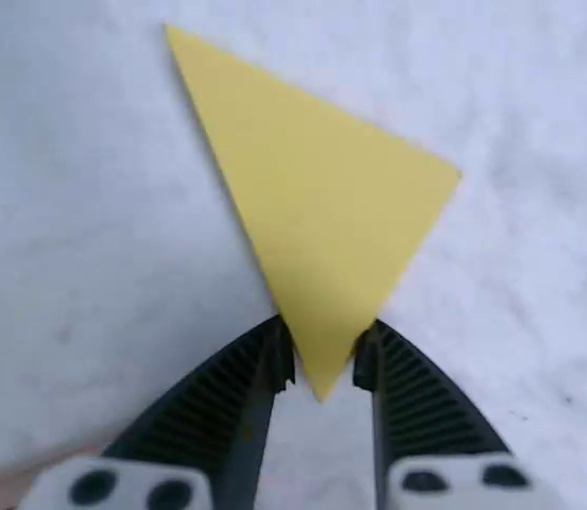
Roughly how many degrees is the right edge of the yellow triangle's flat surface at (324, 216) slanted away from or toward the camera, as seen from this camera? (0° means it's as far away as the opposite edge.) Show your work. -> Normal (right, down, forward): (-0.14, 0.36, -0.92)
Result: 5 degrees toward the camera.
